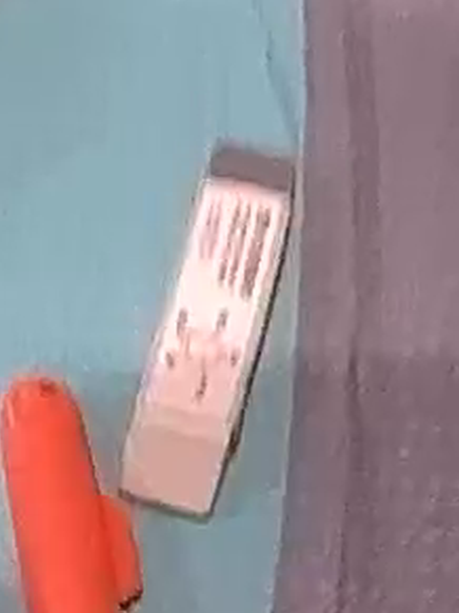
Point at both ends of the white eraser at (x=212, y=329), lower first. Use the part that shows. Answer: (x=162, y=509) and (x=256, y=147)
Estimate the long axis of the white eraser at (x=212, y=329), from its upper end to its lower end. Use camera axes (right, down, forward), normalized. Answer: x=-0.21, y=0.83, z=-0.52
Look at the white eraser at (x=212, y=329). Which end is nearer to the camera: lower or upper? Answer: the lower end
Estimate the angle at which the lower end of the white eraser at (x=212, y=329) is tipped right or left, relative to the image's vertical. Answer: 15 degrees left
